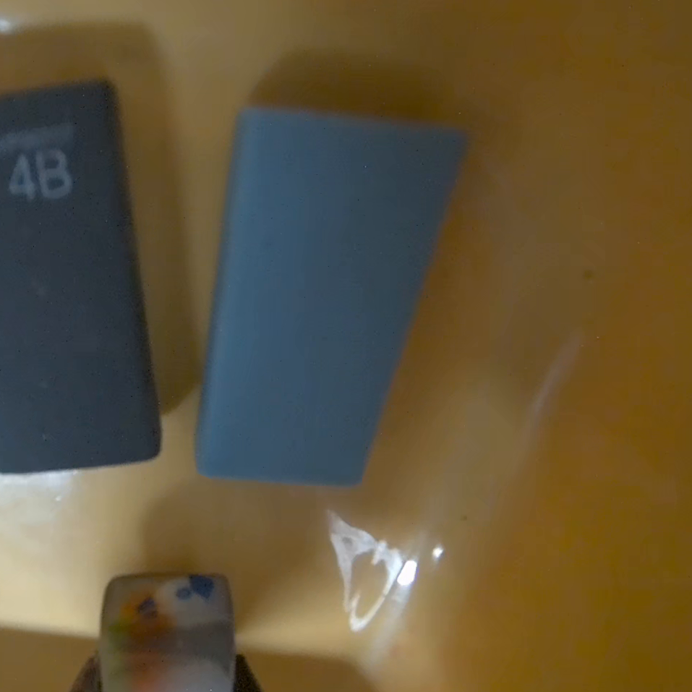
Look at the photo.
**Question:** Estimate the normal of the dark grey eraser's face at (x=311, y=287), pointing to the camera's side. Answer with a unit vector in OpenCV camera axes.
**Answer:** (0.29, 0.41, -0.87)

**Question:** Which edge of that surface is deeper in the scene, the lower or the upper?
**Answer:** Lower

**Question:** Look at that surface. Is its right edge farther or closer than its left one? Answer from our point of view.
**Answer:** Farther

